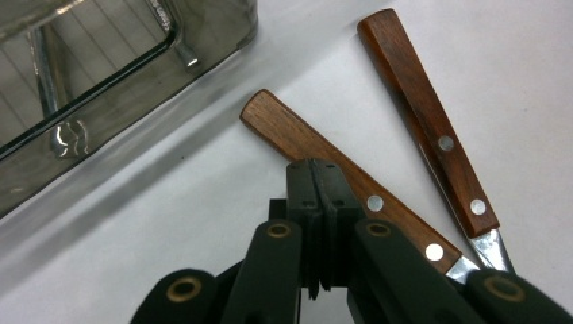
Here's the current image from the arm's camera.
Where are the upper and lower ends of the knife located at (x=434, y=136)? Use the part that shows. (x=371, y=14) and (x=503, y=273)
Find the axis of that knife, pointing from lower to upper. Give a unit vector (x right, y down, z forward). (-0.40, -0.91, 0.11)
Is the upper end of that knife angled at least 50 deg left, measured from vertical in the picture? no
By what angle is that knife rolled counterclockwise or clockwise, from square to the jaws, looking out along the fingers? 26 deg counterclockwise
